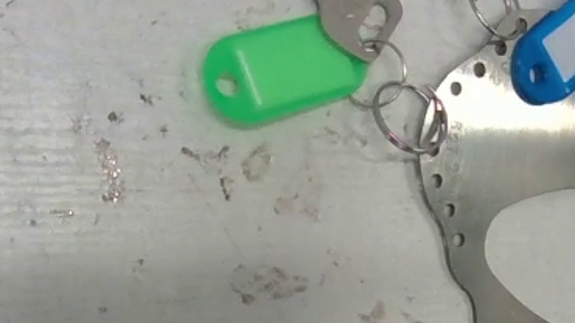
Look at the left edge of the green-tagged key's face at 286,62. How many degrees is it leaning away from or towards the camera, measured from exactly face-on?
22° towards the camera
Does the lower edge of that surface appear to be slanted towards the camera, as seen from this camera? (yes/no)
yes
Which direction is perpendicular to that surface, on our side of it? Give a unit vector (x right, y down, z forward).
x=0.36, y=-0.21, z=-0.91
